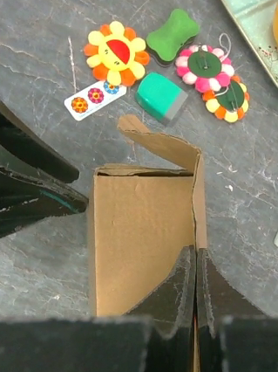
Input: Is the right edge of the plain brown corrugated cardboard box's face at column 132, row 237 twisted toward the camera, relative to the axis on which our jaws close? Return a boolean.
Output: false
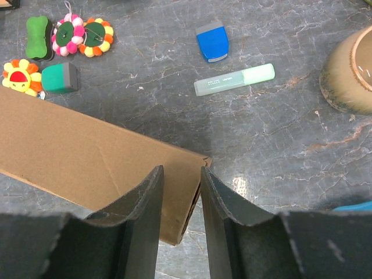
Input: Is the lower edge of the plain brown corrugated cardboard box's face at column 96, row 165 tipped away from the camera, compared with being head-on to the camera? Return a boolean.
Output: false
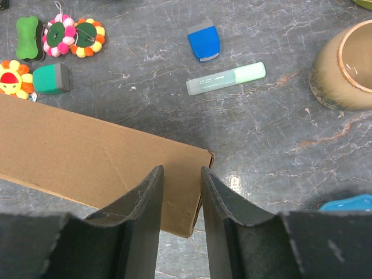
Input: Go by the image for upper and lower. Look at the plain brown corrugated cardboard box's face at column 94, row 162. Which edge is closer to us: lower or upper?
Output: the lower edge
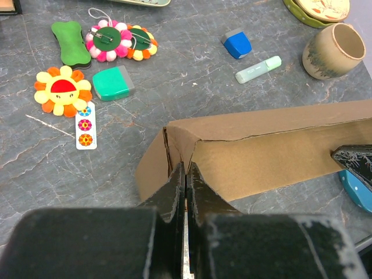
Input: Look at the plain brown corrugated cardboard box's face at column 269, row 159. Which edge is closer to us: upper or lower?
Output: the lower edge
